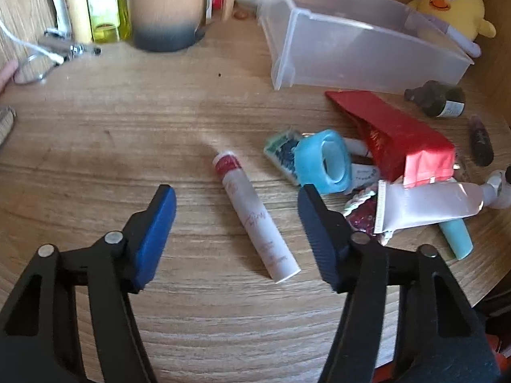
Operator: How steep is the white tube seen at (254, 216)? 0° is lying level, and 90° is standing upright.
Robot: 1 degree.
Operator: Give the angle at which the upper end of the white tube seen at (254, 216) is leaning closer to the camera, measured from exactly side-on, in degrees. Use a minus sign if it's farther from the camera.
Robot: -19
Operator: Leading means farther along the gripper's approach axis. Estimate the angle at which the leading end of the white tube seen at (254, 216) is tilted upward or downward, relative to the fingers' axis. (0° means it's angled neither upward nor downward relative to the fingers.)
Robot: 33 degrees up.
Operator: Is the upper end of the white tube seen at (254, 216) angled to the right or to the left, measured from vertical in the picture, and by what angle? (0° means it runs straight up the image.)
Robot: 28 degrees left.
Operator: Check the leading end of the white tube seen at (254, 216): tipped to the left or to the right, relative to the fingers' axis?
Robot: Left.
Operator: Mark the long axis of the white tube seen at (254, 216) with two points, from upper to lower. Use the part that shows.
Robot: (221, 153) and (288, 278)
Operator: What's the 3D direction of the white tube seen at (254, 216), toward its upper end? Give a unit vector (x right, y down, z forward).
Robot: [-0.45, -0.81, 0.38]
